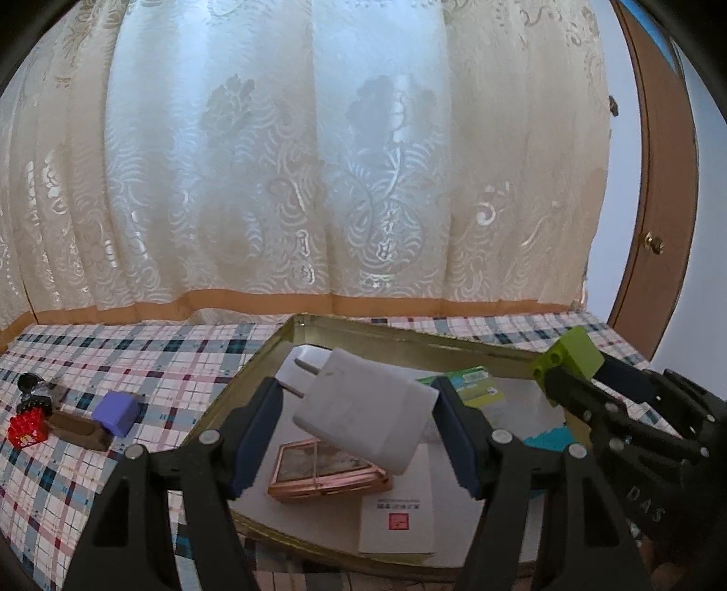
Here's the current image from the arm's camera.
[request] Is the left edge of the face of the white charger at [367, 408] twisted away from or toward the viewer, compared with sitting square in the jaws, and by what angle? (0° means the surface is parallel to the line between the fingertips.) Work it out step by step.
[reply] Normal (right, down, forward): [-0.01, -0.59, -0.81]
Line between the fingertips: [1.00, 0.01, 0.04]
Result: 3 degrees away from the viewer
